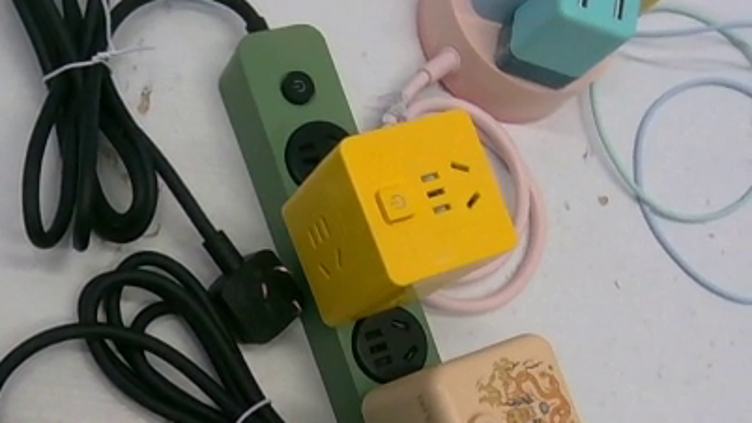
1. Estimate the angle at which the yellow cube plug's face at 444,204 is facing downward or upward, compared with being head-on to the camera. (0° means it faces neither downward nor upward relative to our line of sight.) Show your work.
Normal (right, down, forward): (0.44, -0.38, -0.82)
Result: upward by 26 degrees
